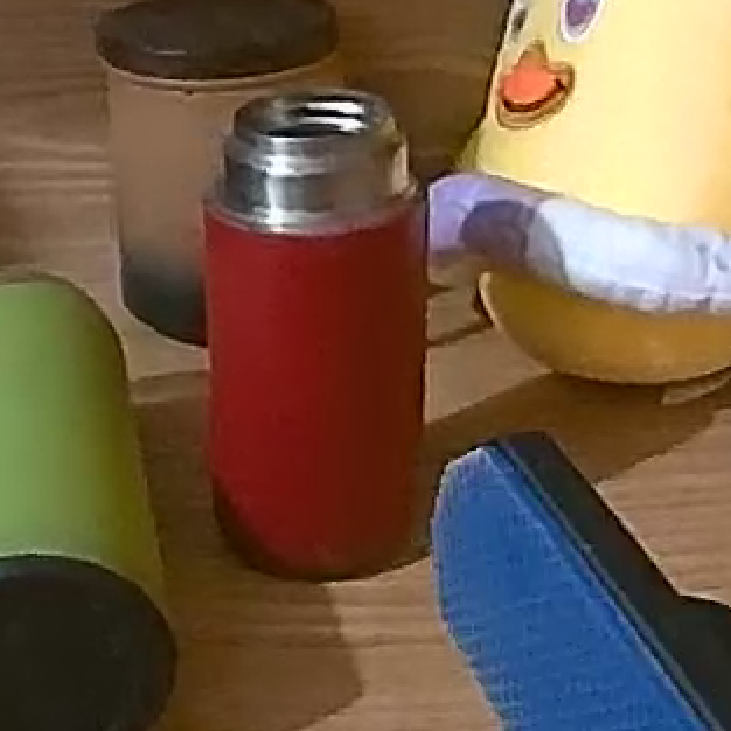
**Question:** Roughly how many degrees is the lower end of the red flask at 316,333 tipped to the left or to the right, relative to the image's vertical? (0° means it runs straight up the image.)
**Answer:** 0°

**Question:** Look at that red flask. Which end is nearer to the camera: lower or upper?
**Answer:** the upper end

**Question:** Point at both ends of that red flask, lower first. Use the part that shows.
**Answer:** 309,581 and 312,85

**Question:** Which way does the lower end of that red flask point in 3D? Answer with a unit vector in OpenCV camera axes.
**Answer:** [-0.01, 0.92, 0.40]

